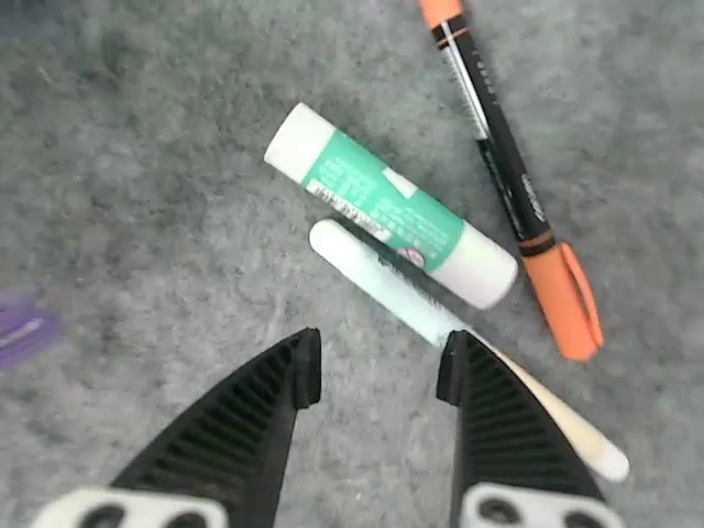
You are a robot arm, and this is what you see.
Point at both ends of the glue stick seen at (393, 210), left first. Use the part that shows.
(281, 126) and (504, 294)
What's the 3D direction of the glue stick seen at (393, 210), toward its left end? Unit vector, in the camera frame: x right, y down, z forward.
[-0.80, -0.58, -0.13]
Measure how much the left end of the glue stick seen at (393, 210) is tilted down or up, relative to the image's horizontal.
37° up.
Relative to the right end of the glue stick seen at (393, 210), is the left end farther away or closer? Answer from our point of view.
Closer.
